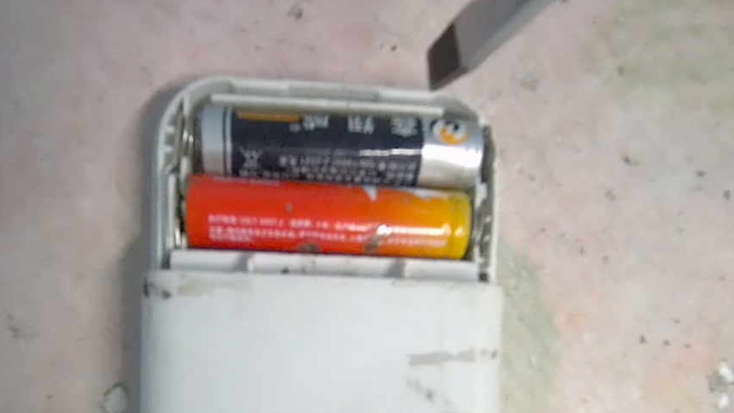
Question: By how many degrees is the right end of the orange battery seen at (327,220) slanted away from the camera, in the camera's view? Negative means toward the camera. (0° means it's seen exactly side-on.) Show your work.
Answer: Ends: right (470,230); left (185,210)
Axis, left to right (right, down, forward): [0.98, 0.08, 0.16]
Result: 6

